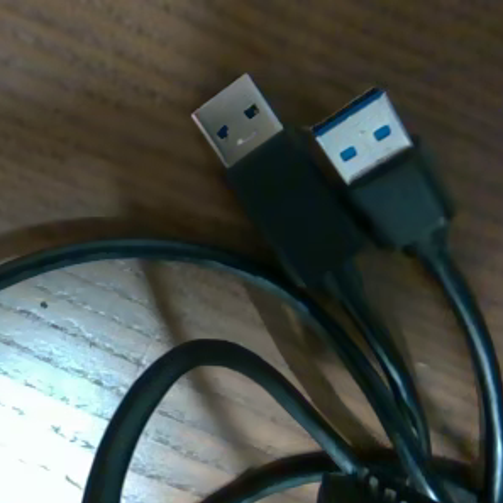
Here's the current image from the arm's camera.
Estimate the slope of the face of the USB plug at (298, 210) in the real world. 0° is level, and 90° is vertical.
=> 3°
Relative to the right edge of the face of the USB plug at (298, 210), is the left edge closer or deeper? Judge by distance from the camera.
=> Closer
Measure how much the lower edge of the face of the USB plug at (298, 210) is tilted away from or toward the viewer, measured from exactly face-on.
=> Away by 9°
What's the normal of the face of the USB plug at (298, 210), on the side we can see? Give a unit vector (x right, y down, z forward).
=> [0.22, 0.21, -0.95]
